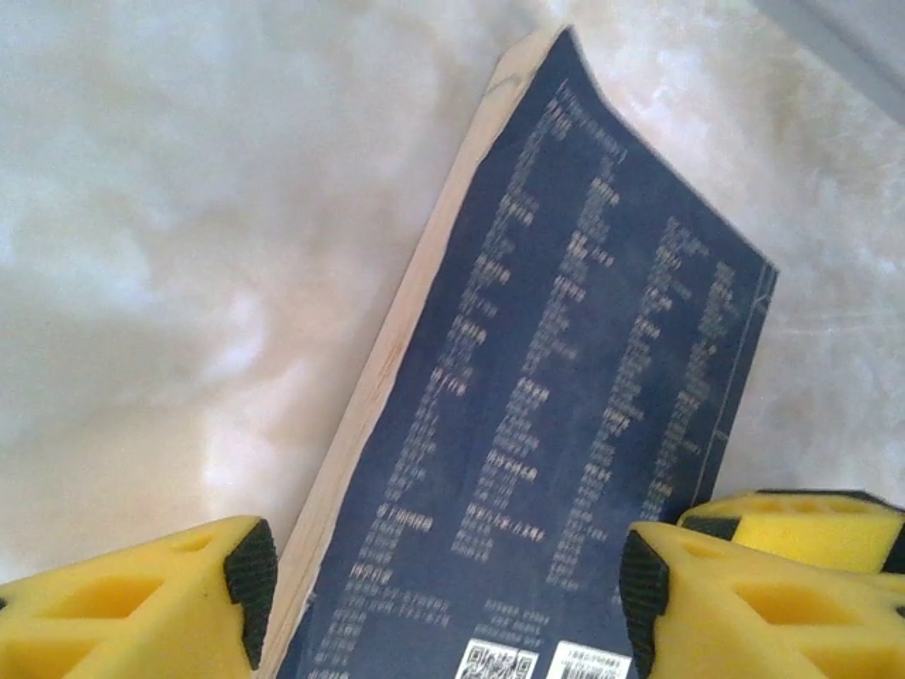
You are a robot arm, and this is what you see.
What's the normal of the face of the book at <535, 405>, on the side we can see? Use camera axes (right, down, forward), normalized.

(0.53, 0.01, -0.85)

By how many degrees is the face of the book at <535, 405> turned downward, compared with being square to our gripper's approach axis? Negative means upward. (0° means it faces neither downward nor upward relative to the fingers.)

-25

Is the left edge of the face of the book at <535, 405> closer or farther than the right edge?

closer

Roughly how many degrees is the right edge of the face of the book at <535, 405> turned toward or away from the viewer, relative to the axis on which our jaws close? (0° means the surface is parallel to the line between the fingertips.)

away from the viewer by 31°

